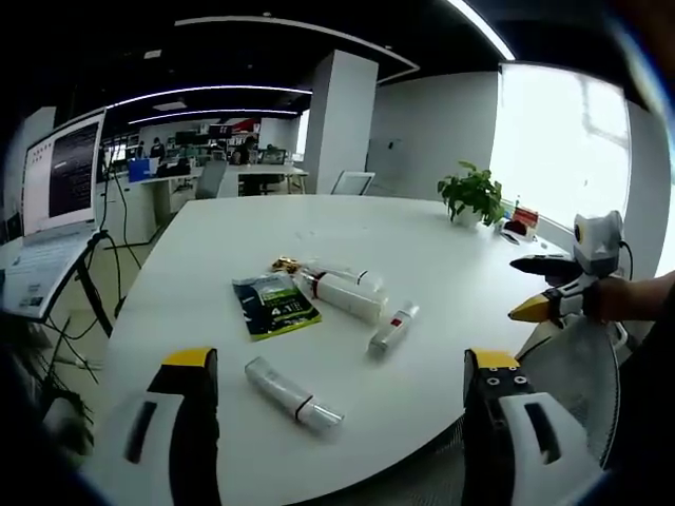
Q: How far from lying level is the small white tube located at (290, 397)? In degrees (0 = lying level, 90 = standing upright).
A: 1 deg
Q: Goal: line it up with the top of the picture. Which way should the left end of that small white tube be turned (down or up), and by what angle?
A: turn it down by 37 deg
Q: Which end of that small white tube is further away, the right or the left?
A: the left end
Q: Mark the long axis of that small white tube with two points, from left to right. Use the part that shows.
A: (248, 362) and (336, 427)
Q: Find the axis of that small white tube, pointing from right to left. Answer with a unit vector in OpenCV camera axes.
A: (-0.83, -0.34, 0.45)
